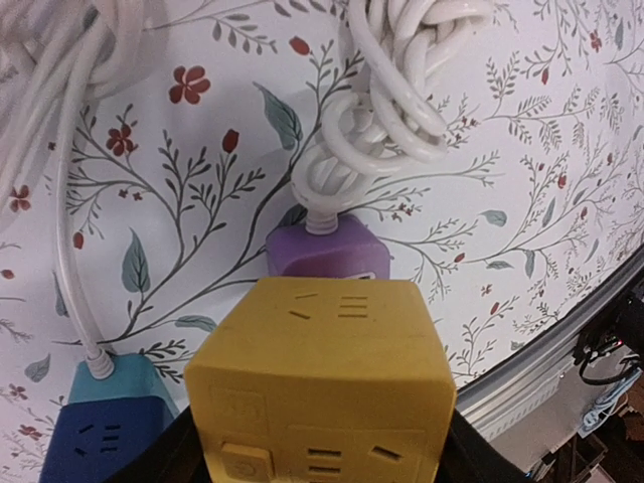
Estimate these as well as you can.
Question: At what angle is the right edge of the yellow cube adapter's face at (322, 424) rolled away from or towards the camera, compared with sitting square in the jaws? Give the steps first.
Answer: Normal (right, down, forward): (-0.10, 0.19, -0.98)
Line between the fingertips: (1.00, 0.00, 0.01)
Result: towards by 6°

